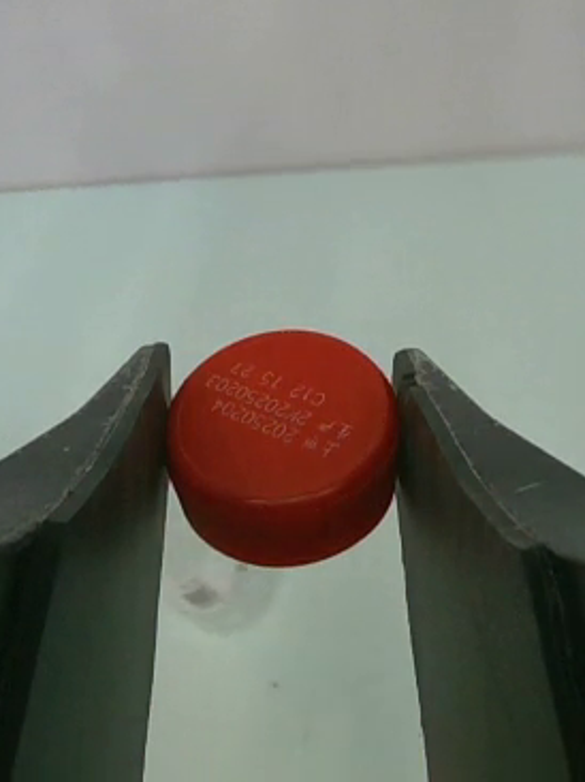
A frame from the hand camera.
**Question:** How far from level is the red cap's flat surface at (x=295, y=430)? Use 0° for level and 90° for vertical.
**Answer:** 15°

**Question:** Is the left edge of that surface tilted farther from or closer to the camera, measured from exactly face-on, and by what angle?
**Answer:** 7° farther

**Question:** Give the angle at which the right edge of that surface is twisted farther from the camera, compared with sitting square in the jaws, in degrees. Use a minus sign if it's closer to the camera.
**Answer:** -5

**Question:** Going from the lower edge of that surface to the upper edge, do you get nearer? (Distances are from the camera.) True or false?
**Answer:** false

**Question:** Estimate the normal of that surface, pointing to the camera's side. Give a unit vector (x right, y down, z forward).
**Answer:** x=-0.09, y=-0.65, z=-0.75

